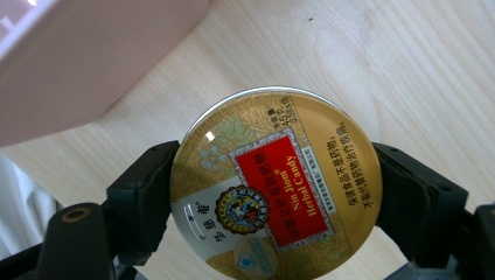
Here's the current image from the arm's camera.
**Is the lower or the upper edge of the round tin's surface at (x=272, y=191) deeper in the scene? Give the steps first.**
Normal (right, down, forward): (-0.03, 0.22, -0.97)
Result: lower

